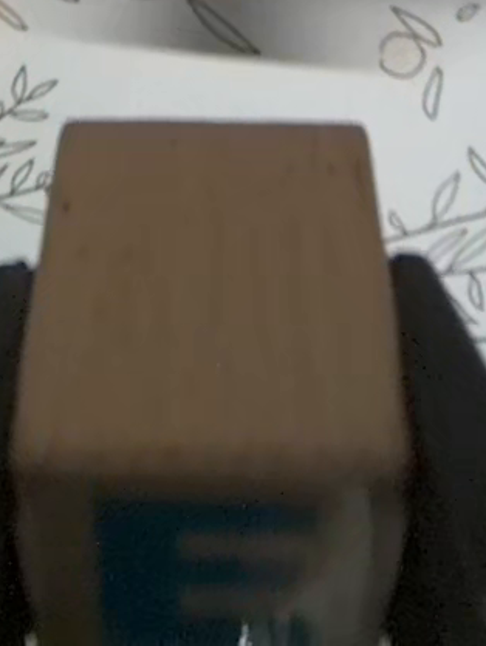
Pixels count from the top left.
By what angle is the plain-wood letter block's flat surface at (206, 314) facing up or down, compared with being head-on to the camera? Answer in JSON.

{"direction": "up", "degrees": 28}

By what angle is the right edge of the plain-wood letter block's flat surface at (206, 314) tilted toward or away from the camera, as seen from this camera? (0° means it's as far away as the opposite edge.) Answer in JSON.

{"direction": "away", "degrees": 2}

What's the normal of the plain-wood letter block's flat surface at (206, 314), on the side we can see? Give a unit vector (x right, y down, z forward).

[0.06, -0.46, -0.88]

